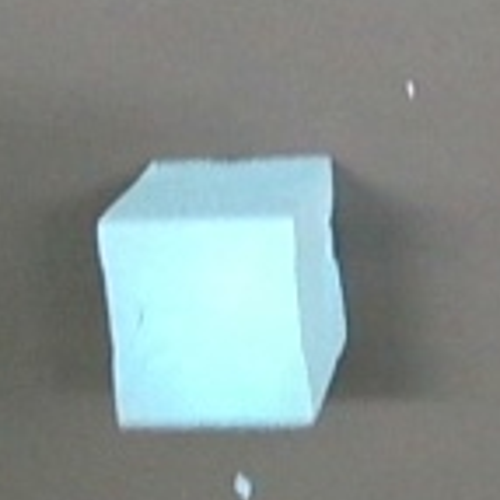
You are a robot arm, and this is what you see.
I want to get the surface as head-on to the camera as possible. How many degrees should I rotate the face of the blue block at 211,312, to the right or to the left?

Turn it to the right by 10 degrees

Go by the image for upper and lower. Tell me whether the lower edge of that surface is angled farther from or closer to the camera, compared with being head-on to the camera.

Farther from the camera

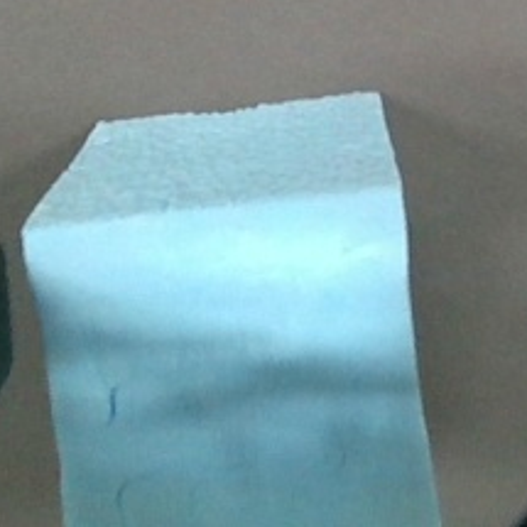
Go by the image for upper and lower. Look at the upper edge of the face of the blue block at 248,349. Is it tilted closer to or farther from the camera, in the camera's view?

Closer to the camera

